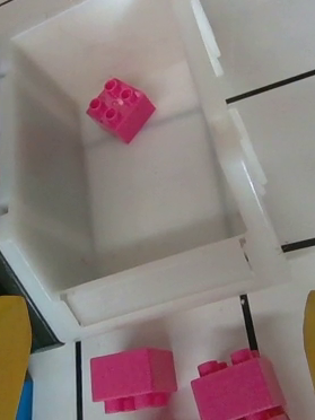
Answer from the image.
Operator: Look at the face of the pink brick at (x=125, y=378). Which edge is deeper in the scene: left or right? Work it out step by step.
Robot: Normal (right, down, forward): (-0.38, -0.32, -0.87)
Result: left
